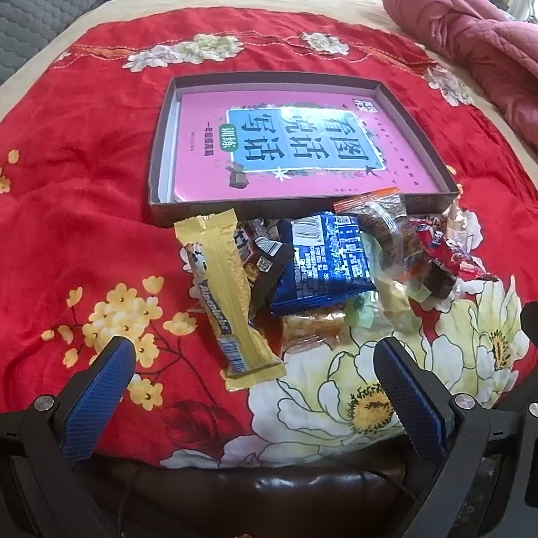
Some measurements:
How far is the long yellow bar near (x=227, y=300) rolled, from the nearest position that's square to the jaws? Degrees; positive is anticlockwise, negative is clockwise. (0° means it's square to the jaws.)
20
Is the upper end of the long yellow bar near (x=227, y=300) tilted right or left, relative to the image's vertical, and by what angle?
19 degrees left
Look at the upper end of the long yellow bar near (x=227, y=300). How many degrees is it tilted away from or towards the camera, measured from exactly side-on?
5 degrees towards
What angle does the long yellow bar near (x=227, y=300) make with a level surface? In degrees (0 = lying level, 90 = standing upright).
23 degrees
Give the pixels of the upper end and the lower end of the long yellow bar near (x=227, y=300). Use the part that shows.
(x=199, y=214) and (x=257, y=385)
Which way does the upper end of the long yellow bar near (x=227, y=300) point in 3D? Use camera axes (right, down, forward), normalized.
x=-0.32, y=-0.95, z=-0.02
